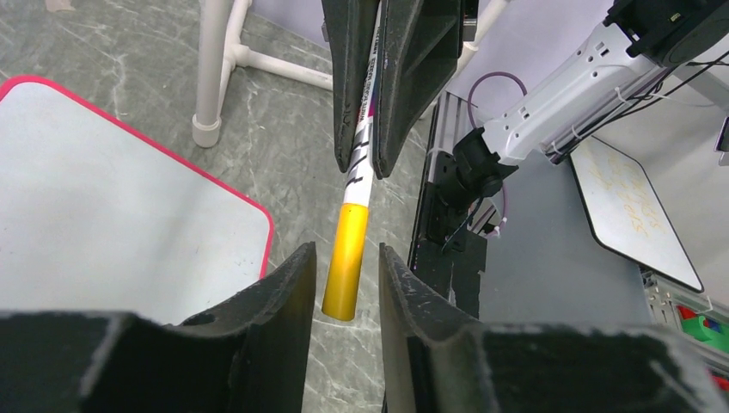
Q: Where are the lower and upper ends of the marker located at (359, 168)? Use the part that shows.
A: (339, 320) and (381, 3)
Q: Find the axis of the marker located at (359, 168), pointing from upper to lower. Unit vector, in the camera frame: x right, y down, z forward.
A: x=-0.12, y=0.97, z=-0.21
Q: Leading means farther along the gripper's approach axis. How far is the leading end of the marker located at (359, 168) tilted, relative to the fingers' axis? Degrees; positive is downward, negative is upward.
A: -27
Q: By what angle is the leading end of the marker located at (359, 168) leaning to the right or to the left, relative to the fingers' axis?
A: right by 7°
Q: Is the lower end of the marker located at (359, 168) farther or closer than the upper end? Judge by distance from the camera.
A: closer
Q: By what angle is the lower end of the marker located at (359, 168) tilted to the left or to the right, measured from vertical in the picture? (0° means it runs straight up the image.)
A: left by 7°
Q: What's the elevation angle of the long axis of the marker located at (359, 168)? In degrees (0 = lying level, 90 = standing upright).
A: 21°
